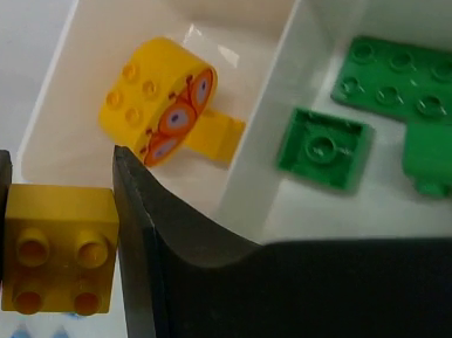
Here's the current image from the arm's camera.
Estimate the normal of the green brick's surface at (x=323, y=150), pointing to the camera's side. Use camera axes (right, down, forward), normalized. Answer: [-0.47, -0.06, -0.88]
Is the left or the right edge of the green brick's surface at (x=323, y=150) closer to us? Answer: Right.
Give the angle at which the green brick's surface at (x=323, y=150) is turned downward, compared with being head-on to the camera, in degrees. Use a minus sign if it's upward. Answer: -5
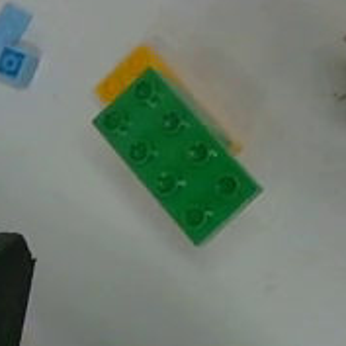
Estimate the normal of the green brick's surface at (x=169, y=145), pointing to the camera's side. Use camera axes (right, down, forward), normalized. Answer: [-0.33, -0.07, -0.94]
